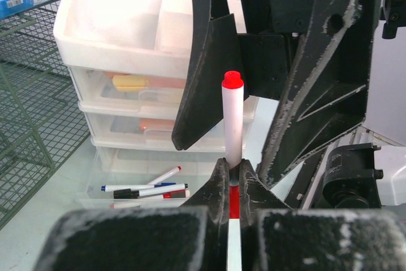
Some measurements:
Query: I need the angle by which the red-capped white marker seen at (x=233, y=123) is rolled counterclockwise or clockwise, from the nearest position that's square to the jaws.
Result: 0°
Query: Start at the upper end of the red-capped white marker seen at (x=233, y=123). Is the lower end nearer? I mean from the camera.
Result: no
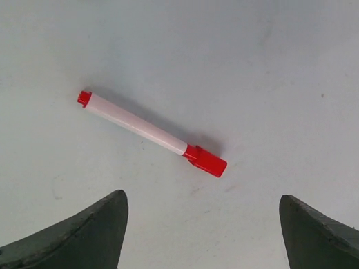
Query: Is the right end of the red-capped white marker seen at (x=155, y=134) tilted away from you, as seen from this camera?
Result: yes
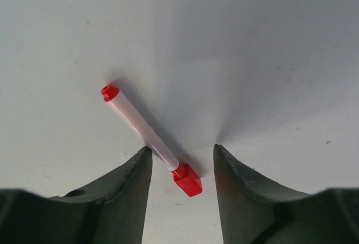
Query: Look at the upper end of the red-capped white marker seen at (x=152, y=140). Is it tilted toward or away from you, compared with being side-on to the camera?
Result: toward me
